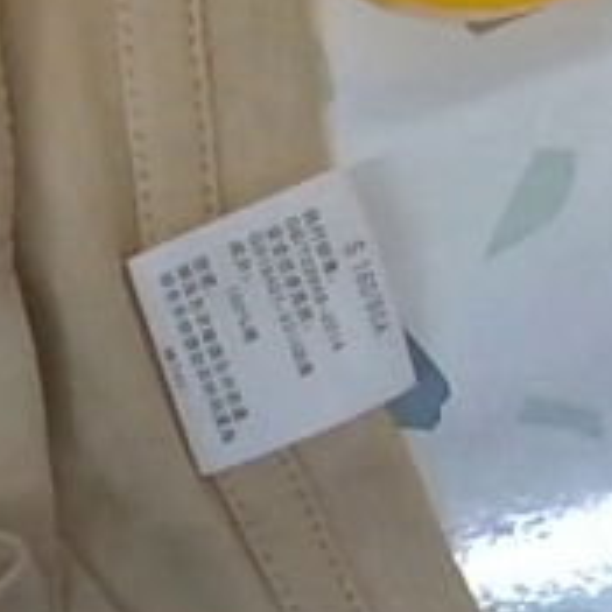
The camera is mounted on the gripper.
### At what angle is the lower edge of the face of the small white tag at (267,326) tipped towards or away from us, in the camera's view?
Away by 5 degrees

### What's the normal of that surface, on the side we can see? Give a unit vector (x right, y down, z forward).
x=0.02, y=0.08, z=-1.00

